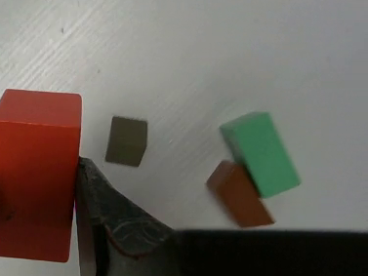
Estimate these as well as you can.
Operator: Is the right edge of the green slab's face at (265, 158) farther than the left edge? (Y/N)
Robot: Y
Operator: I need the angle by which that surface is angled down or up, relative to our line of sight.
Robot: 6 deg down.
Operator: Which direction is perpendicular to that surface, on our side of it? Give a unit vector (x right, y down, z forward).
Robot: x=0.25, y=0.06, z=-0.97
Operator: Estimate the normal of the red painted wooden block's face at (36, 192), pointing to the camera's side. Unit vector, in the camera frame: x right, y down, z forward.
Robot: x=0.26, y=0.48, z=-0.84
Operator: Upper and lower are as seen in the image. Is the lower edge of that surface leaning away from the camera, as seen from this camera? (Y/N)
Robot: Y
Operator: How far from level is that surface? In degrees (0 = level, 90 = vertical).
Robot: 24 deg.
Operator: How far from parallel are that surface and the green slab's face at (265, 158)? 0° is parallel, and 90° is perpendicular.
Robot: 26 deg.
